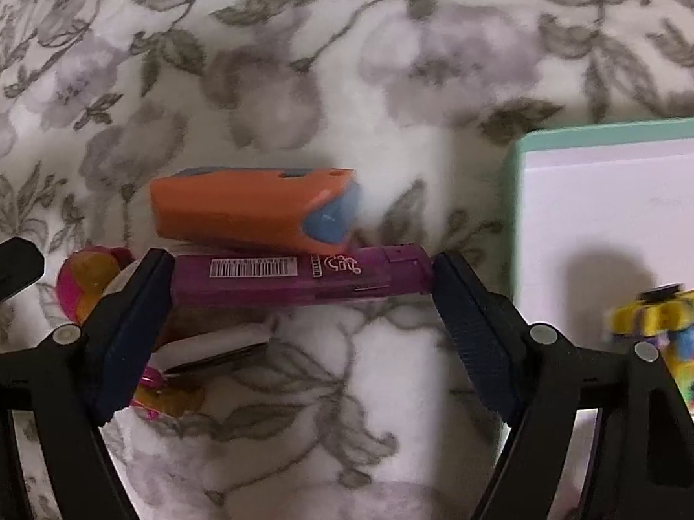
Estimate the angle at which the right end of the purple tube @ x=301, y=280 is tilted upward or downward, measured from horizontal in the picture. Up by 2 degrees
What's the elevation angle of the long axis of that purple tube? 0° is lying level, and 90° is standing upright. 20 degrees
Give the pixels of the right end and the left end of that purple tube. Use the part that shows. x=431, y=269 and x=171, y=280
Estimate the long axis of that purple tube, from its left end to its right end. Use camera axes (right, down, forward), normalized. x=0.98, y=-0.06, z=0.18
